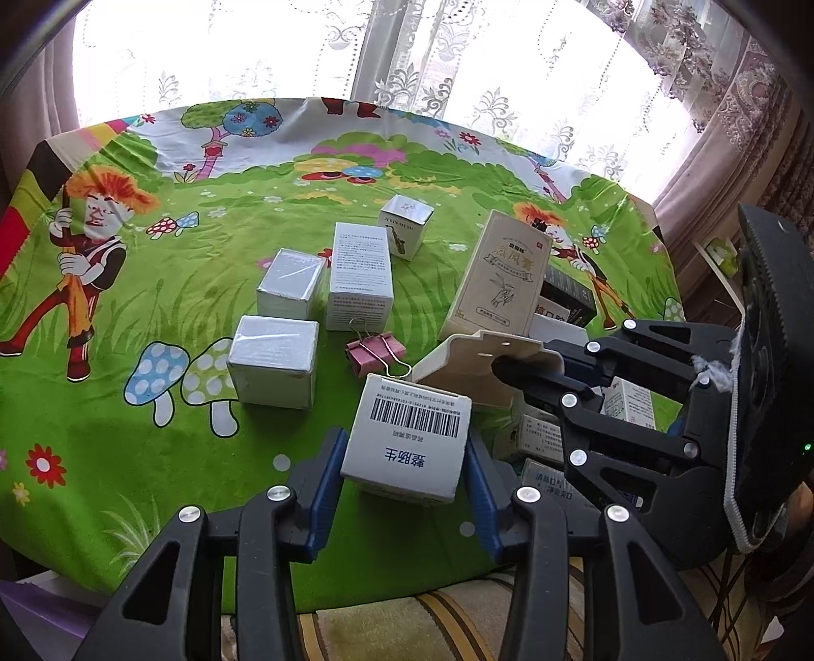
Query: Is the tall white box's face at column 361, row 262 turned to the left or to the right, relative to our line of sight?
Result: To the right
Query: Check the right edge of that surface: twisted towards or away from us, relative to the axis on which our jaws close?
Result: Away from us
